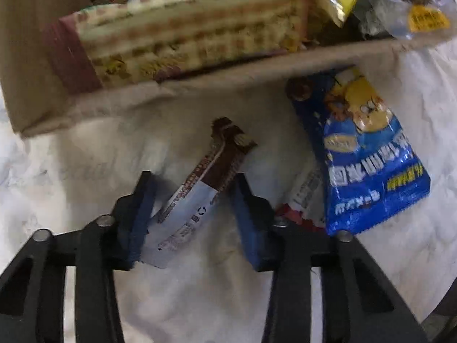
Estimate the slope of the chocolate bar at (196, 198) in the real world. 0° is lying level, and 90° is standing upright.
4°

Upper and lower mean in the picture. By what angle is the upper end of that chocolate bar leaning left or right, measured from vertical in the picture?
35° right

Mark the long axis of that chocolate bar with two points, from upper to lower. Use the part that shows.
(243, 127) and (145, 265)

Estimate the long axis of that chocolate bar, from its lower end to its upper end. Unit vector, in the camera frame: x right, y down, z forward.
x=0.55, y=-0.83, z=0.08

